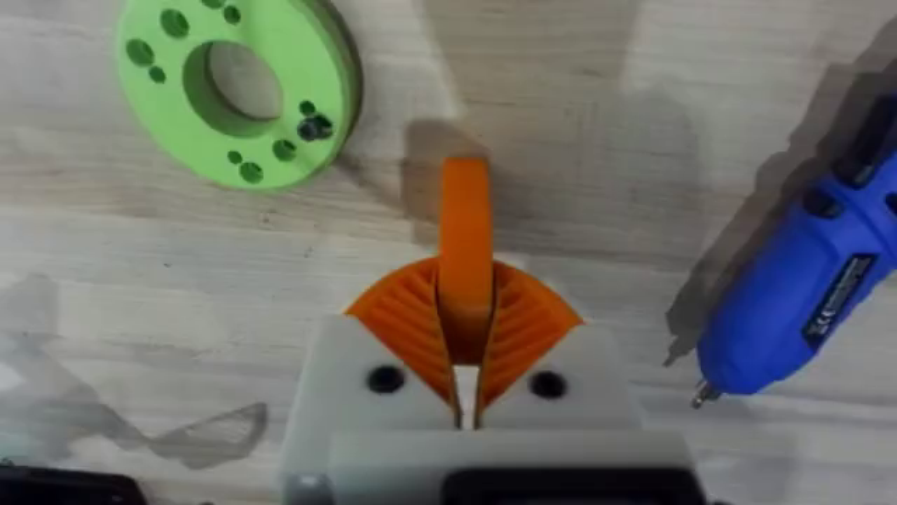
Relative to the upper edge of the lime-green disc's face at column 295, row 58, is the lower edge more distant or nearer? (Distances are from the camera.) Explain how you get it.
Normal (right, down, forward): [-0.05, 0.58, -0.81]
Result: More distant.
